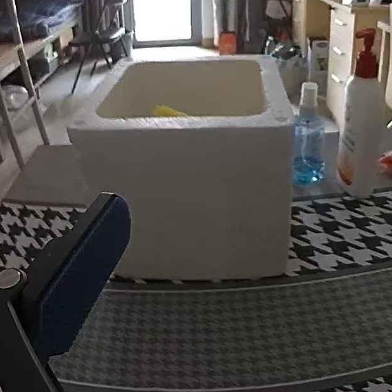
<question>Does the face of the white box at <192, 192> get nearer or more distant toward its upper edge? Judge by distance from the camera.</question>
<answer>nearer</answer>
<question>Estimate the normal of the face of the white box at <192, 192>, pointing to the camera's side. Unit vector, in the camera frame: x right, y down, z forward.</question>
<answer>x=-0.06, y=0.60, z=-0.79</answer>
